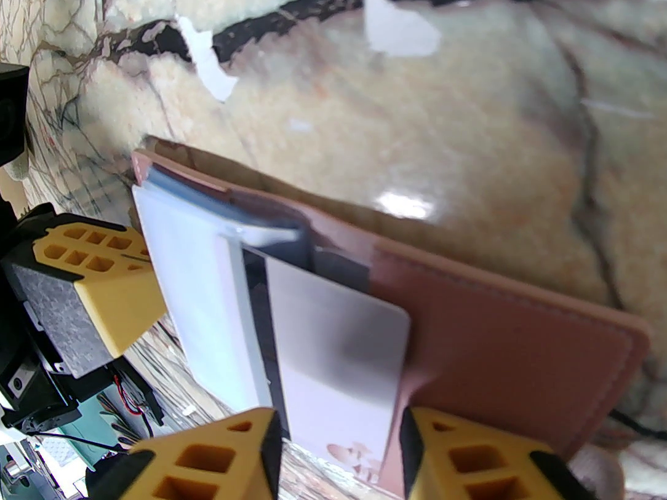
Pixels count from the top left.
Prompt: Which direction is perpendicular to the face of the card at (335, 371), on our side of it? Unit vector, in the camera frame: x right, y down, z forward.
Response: (-0.52, 0.45, -0.72)

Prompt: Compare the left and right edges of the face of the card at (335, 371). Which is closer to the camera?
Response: the right edge

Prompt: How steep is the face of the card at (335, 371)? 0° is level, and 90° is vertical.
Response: 5 degrees

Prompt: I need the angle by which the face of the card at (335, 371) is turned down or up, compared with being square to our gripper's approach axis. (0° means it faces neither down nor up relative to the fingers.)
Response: 5 degrees up

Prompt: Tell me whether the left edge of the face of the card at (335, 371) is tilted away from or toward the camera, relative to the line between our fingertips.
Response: away from the camera

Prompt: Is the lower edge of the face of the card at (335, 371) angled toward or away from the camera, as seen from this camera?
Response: away from the camera

